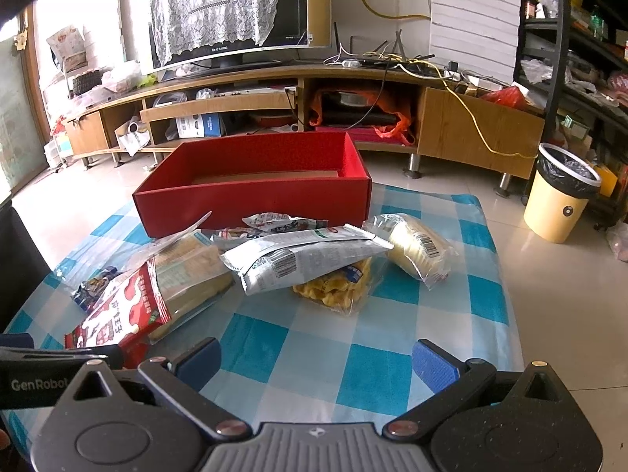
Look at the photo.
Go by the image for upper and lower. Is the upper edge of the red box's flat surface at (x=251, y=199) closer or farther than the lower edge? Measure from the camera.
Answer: closer
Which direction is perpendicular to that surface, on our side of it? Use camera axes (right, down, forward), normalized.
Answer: (0.03, 0.60, -0.80)
